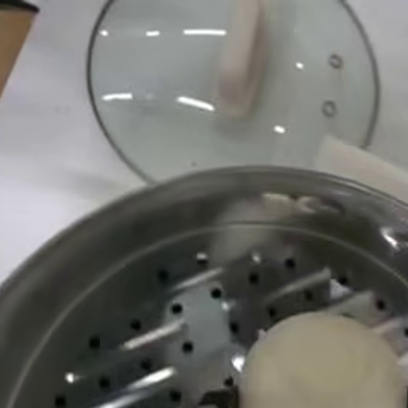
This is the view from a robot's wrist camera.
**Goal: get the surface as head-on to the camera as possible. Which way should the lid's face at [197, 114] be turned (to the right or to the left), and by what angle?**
0 degrees

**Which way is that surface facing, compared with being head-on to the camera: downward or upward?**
up

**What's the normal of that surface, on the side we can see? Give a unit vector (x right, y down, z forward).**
(-0.01, -0.36, -0.93)

